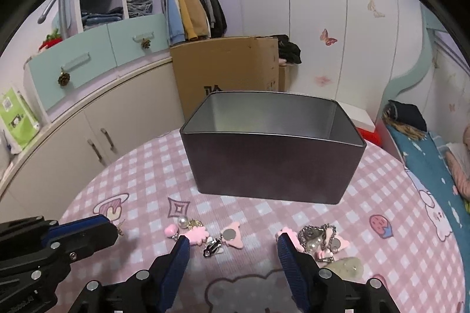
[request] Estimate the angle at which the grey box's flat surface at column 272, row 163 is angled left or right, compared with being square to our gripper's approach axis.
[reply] Left by 12 degrees
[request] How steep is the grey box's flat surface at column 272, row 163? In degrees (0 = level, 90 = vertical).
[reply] 90 degrees
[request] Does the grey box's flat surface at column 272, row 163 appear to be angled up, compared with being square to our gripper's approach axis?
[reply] No
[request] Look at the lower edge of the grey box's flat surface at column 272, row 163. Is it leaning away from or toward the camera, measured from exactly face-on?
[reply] Away
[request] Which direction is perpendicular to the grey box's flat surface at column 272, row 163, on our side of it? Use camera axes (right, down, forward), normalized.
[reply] (-0.16, 0.62, -0.77)
